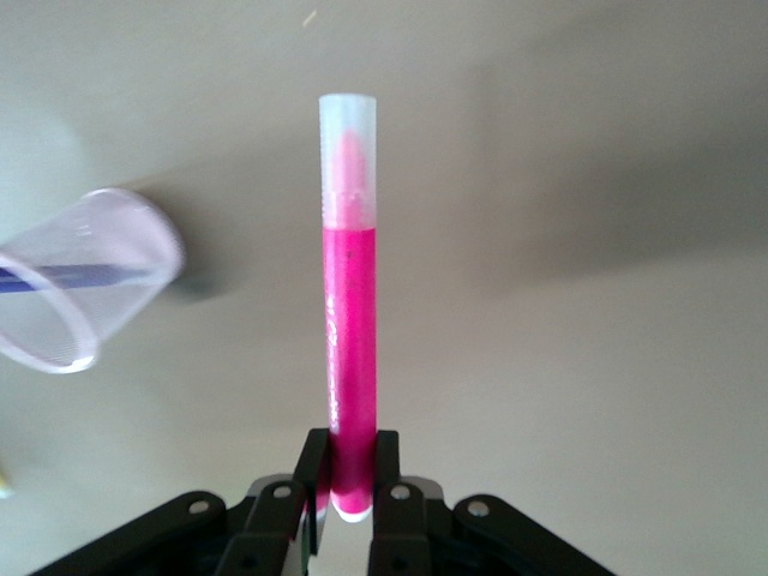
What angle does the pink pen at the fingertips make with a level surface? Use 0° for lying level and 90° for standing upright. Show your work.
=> Ends: upper [348, 94]; lower [353, 521]
Axis, lower to upper (right, down, forward): x=0.00, y=-0.98, z=-0.21
Up: x=-0.24, y=0.57, z=-0.79
Result: 23 degrees
